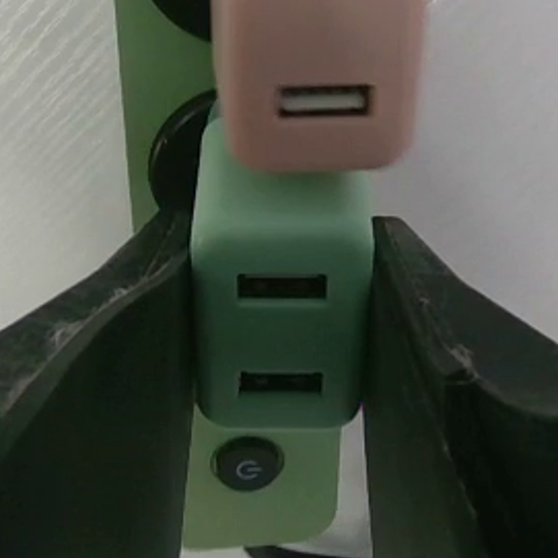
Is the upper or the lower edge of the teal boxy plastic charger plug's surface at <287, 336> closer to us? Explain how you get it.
Normal (right, down, forward): [0.04, 0.61, -0.79]
Result: the upper edge
